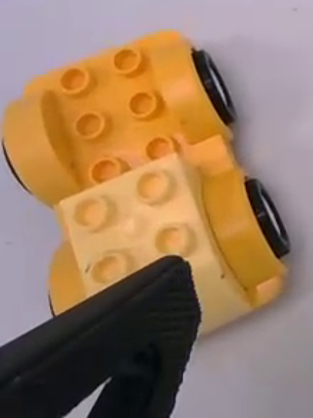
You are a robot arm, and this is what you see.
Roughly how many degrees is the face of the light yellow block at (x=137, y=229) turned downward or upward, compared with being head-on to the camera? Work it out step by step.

Normal (right, down, forward): [-0.32, -0.16, -0.93]
Result: up by 8°

